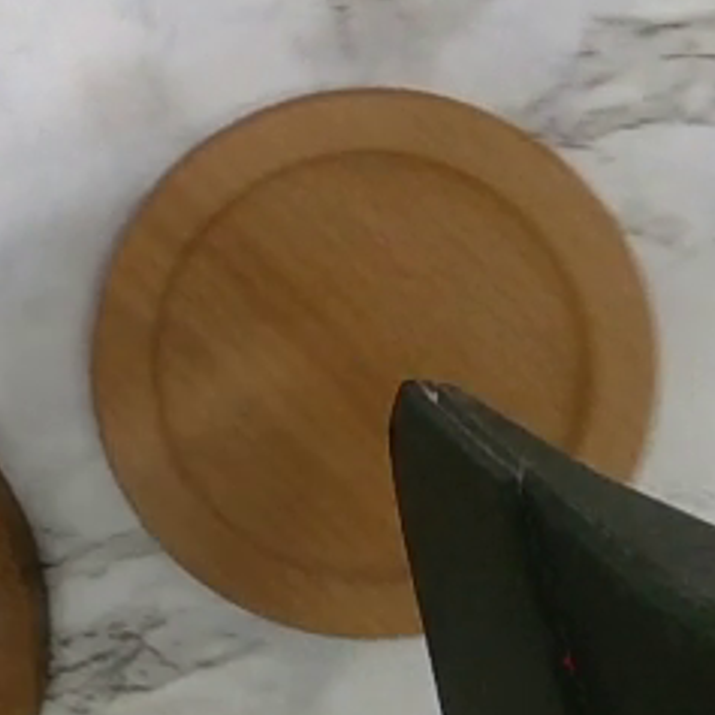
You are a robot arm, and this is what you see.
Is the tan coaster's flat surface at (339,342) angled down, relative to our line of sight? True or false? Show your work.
Normal (right, down, forward): x=0.03, y=0.15, z=-0.99
Result: True
